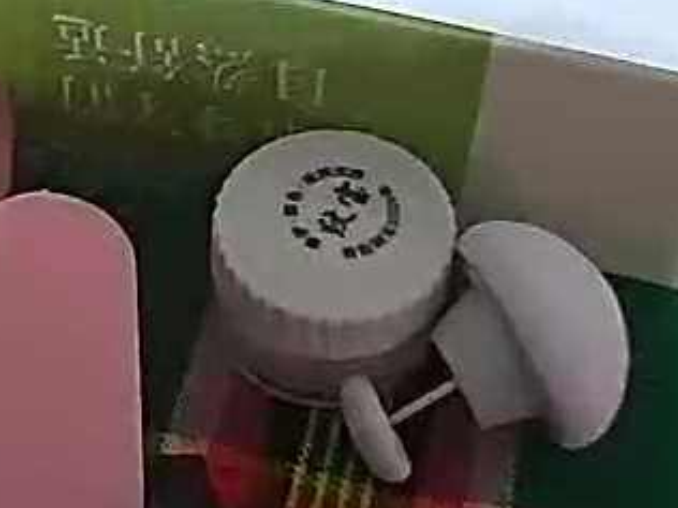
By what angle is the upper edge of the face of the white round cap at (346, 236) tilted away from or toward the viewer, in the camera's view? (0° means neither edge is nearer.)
37° away from the viewer.
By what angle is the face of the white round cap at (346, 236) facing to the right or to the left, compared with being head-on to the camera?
4° to the right.
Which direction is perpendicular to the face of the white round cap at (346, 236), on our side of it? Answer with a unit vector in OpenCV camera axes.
[0.06, -0.60, -0.80]
